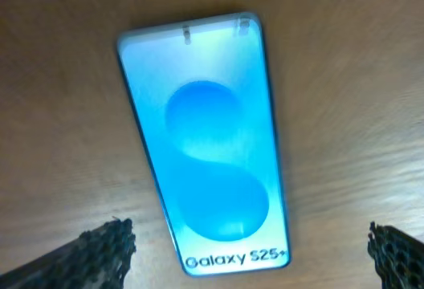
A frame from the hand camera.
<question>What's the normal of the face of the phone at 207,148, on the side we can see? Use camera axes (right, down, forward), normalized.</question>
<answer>[-0.15, 0.35, -0.92]</answer>
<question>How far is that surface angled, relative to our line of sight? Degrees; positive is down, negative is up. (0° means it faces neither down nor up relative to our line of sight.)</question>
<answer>22</answer>
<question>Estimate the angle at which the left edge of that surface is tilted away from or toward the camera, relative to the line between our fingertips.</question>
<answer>1 degree toward the camera</answer>
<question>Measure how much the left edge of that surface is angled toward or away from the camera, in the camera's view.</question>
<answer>10 degrees away from the camera</answer>
